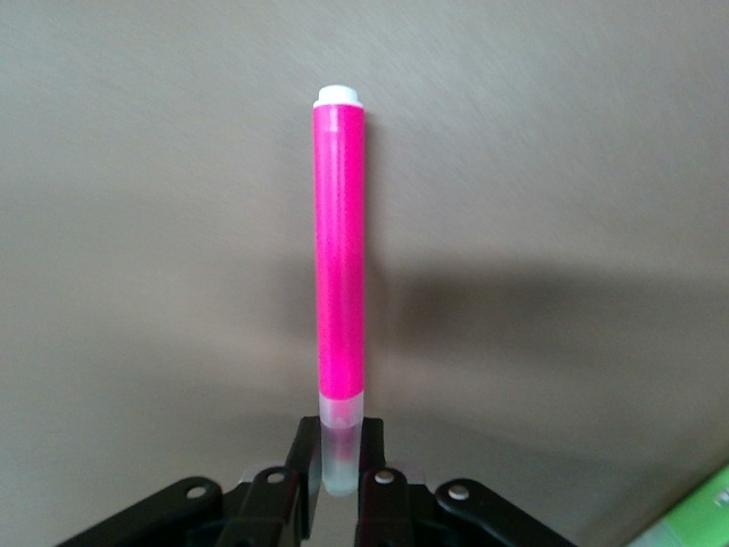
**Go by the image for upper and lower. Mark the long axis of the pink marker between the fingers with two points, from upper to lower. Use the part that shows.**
(338, 85) and (341, 495)

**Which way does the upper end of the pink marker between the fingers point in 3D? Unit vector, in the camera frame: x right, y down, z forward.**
(0.00, -0.98, -0.18)

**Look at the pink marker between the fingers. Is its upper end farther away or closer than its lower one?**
Closer

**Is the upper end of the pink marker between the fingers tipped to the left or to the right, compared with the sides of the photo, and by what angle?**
Left by 1°

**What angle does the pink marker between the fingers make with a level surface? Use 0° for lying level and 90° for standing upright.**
1°

